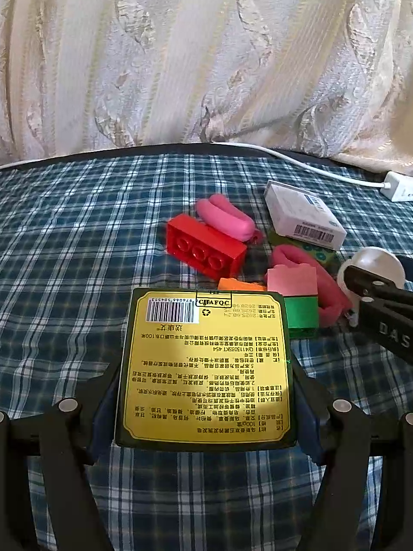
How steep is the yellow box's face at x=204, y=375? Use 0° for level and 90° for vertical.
9 degrees.
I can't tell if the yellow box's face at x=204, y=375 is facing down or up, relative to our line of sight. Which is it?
Up.
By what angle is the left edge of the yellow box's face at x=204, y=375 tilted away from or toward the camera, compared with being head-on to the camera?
Toward the camera by 2 degrees.
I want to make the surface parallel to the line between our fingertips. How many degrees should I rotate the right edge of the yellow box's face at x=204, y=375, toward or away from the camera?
Turn it toward the camera by 1 degree.
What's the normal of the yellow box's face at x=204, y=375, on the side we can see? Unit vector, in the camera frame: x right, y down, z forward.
(0.04, -0.55, -0.83)
